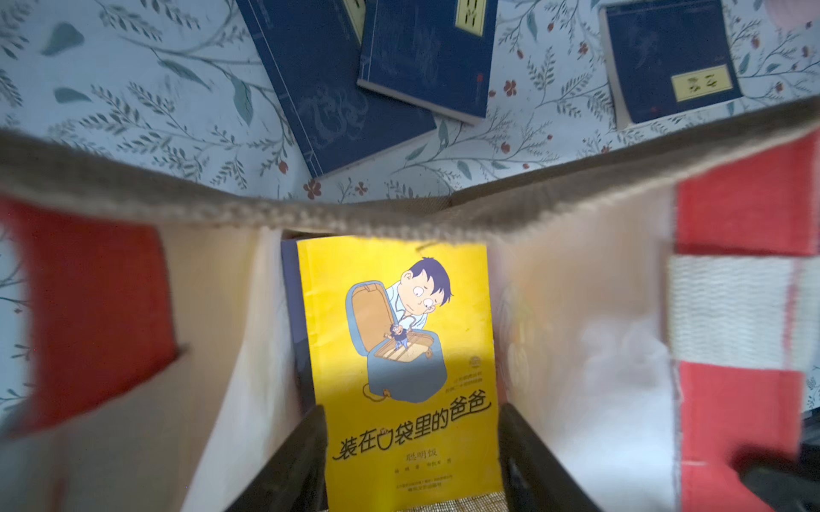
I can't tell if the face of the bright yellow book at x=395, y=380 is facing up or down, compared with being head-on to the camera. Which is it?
down
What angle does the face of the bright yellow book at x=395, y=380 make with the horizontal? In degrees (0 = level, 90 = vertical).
6°
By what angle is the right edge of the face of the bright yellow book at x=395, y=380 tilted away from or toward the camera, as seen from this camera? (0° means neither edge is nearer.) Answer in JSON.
{"direction": "away", "degrees": 6}
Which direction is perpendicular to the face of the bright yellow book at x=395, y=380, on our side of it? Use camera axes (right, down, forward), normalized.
[0.14, 0.13, -0.98]
